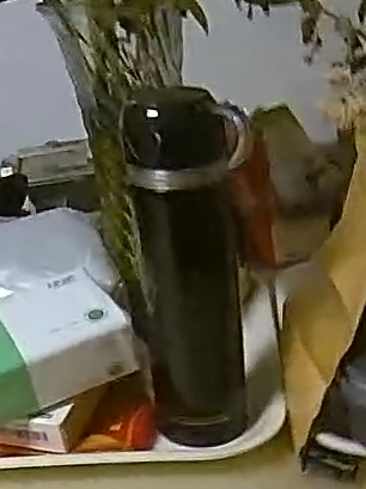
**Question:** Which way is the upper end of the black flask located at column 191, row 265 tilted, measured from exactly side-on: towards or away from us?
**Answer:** Towards.

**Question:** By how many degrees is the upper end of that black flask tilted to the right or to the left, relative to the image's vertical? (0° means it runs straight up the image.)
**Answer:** 4° left.

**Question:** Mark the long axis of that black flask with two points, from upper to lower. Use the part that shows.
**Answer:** column 175, row 87 and column 200, row 446

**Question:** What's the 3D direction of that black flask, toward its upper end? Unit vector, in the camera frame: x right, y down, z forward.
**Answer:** [-0.05, -0.91, -0.41]

